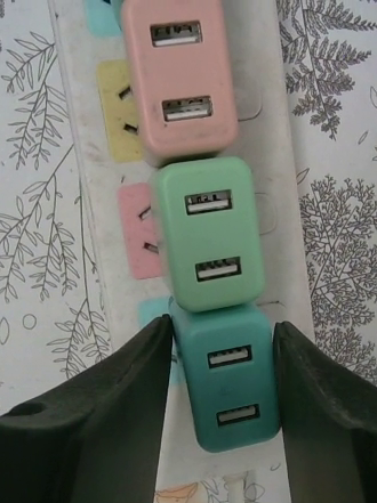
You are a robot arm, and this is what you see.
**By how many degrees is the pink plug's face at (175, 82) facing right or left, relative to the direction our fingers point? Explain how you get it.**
Normal (right, down, forward): (-0.01, 0.08, -1.00)
Fingers: (0.06, -0.73, 0.68)
Result: Right by 6 degrees.

